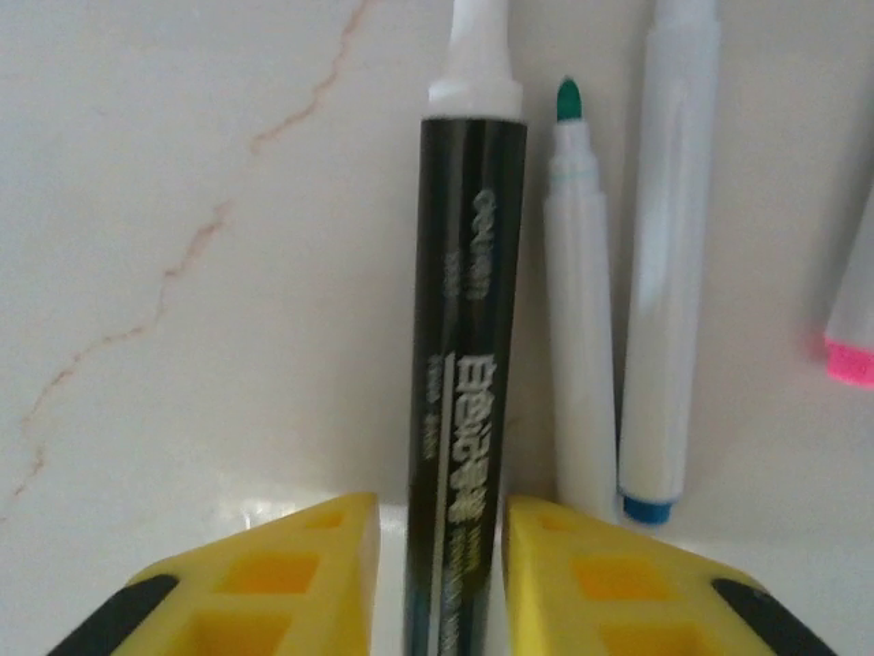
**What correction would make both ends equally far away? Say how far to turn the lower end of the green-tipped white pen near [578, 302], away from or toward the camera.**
turn it toward the camera by 14°

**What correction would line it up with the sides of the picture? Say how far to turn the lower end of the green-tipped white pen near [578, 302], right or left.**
turn it left by 2°

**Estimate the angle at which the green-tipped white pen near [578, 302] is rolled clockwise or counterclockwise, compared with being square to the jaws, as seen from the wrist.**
counterclockwise by 6°

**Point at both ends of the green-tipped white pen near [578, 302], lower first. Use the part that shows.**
[586, 521] and [569, 76]

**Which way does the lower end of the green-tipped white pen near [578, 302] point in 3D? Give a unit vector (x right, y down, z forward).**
[0.10, 0.97, 0.23]

